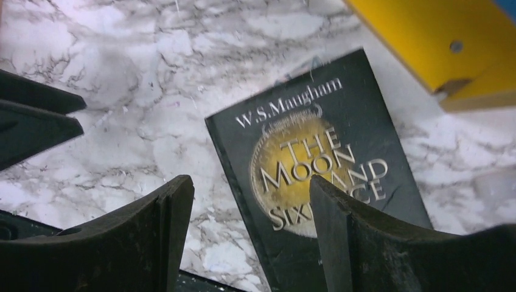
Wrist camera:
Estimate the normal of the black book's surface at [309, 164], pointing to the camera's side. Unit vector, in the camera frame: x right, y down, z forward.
(-0.25, 0.09, -0.96)
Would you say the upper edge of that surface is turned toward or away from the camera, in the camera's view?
toward the camera
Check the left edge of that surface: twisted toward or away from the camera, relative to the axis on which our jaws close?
away from the camera
